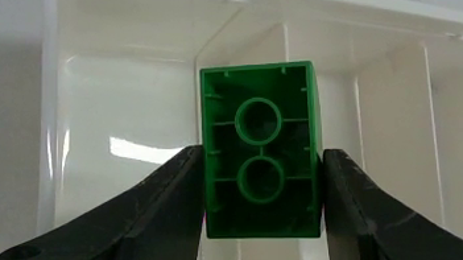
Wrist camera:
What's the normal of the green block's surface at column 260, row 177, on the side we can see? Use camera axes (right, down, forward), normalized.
x=-0.25, y=-0.07, z=-0.97
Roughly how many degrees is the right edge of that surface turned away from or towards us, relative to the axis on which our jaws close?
towards us by 8°
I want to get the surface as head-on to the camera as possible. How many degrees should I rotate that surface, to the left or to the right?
turn it to the right by 11°
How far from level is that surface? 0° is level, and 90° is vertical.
38°
